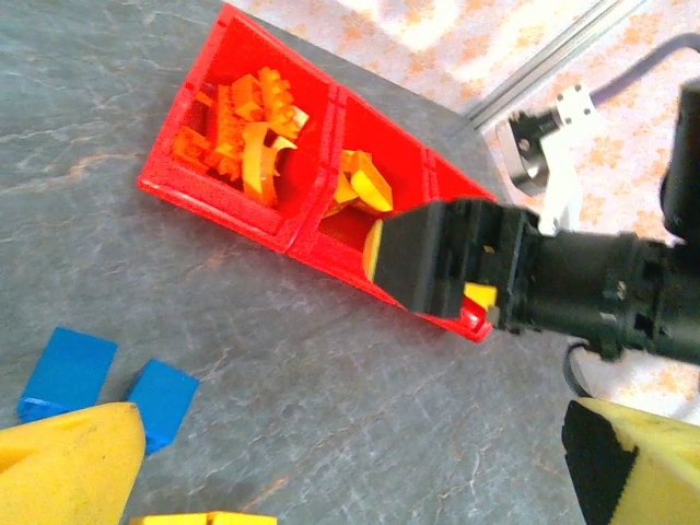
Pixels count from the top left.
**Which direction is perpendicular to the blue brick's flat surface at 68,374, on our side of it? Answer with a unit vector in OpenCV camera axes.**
[0.60, -0.45, -0.67]

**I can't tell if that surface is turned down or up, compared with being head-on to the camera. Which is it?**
Up

